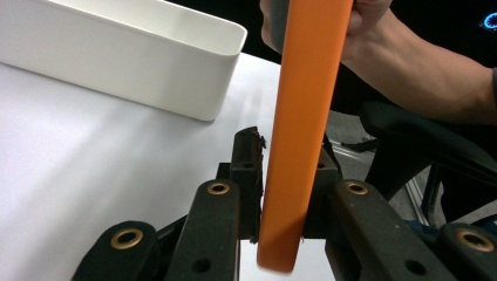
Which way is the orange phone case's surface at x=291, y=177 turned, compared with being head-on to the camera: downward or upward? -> Down
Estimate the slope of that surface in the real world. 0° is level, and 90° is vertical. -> 70 degrees
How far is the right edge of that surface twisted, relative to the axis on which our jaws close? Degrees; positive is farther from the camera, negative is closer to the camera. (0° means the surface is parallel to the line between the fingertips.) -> -7
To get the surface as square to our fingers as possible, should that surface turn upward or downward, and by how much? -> Turn it up by 2 degrees
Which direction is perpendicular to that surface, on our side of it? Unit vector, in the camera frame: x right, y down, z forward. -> x=-0.11, y=0.33, z=-0.94
